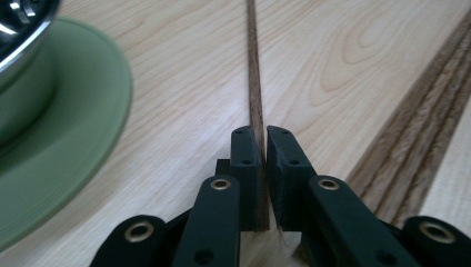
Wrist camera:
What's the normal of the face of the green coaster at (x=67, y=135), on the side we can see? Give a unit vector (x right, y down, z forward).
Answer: [0.05, -0.52, -0.86]
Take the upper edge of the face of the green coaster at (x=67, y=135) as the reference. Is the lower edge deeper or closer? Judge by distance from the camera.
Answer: closer
